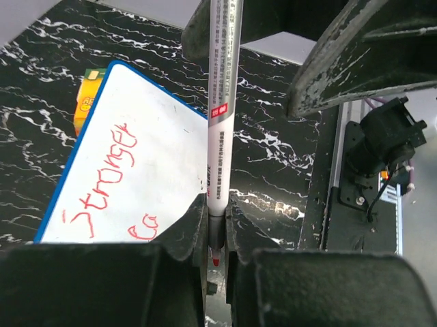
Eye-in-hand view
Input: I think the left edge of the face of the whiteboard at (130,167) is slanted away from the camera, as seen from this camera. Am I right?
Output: No.
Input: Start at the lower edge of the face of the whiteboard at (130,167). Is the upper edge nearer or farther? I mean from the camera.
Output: Farther.
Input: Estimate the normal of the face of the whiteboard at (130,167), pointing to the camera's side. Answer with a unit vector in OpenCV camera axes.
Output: x=0.70, y=-0.31, z=-0.64
